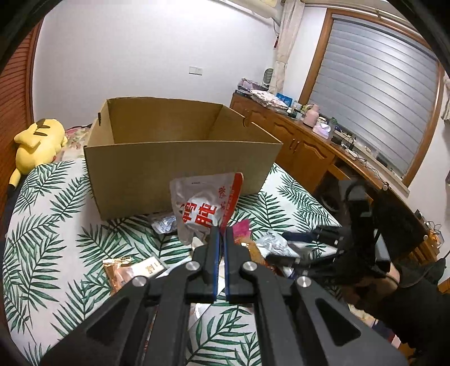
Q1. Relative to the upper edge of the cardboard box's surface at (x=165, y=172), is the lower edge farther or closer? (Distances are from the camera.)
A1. farther

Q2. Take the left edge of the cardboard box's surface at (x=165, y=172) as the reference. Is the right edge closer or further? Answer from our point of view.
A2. further

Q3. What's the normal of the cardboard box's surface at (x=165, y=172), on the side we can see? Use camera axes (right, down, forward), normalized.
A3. x=0.47, y=0.66, z=-0.59

